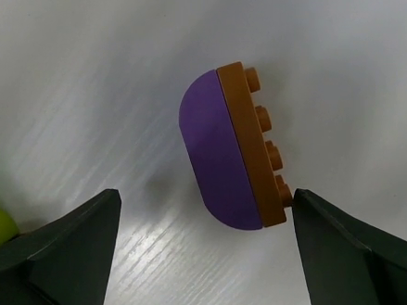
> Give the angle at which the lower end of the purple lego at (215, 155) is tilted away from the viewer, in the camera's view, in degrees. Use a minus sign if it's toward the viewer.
9
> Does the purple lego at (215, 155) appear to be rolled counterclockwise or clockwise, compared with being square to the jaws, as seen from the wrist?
CCW
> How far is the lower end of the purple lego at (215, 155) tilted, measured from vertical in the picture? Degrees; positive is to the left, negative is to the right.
-16
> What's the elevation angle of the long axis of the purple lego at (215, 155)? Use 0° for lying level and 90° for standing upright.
1°
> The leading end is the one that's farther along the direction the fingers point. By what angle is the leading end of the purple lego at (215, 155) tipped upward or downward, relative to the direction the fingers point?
49° up
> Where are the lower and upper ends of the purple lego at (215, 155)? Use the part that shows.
(238, 234) and (192, 76)
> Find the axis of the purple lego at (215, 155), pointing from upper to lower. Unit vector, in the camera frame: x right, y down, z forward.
(0.28, 0.95, 0.13)
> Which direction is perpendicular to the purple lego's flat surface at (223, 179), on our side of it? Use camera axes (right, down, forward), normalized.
(-0.23, 0.27, -0.94)
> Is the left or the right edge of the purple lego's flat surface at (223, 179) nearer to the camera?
right
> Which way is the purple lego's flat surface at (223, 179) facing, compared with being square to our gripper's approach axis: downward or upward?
up
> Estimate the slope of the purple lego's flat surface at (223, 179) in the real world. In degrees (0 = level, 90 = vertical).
12°
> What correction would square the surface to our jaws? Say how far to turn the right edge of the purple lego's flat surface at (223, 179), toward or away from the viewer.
turn it 13° away from the viewer
